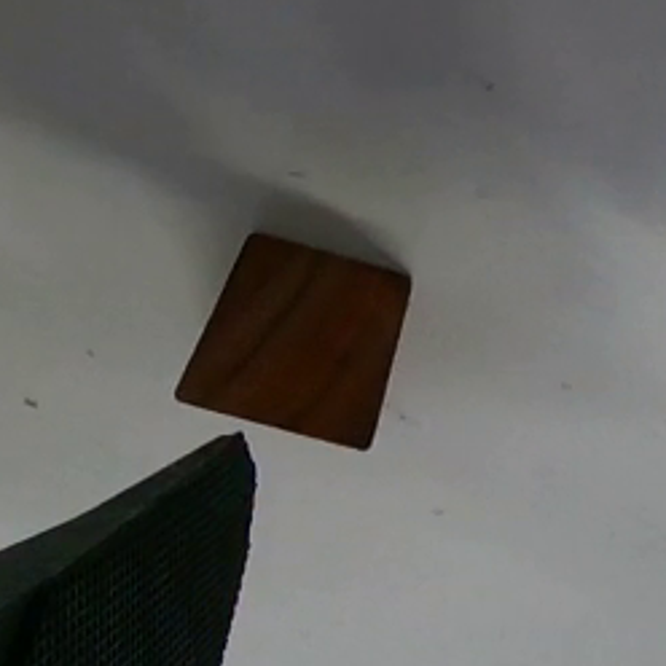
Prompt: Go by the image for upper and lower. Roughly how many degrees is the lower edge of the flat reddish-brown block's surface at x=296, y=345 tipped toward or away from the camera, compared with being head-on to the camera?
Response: 41 degrees toward

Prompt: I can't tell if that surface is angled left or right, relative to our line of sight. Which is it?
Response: right

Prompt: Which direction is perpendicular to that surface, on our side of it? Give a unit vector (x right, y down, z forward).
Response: [0.17, -0.66, -0.73]

